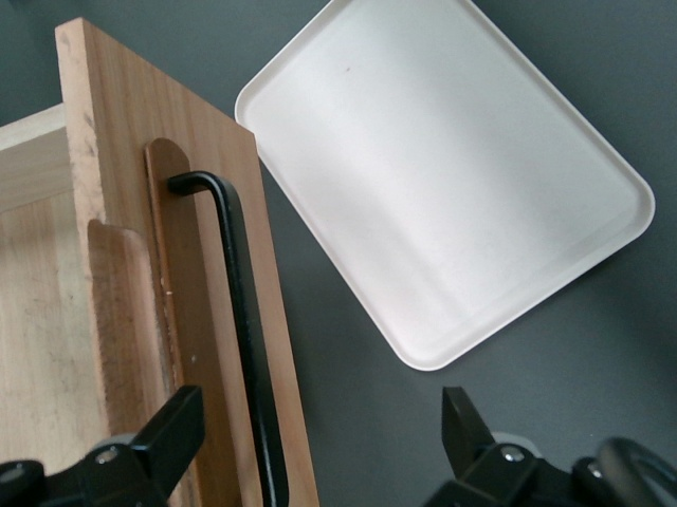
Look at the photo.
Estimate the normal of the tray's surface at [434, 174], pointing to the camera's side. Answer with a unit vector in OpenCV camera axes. [-0.33, -0.03, -0.94]
